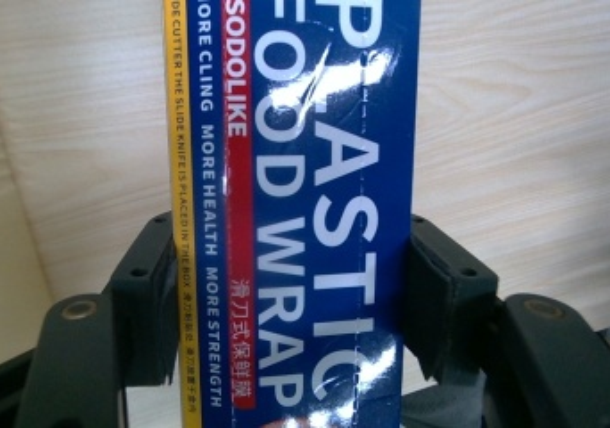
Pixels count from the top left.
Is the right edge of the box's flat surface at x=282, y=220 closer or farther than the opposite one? farther
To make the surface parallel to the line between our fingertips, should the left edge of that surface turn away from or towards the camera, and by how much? turn it away from the camera by 4°
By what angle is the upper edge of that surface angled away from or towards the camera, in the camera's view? towards by 8°
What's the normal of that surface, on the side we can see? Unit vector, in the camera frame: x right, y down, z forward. (0.22, 0.12, -0.97)
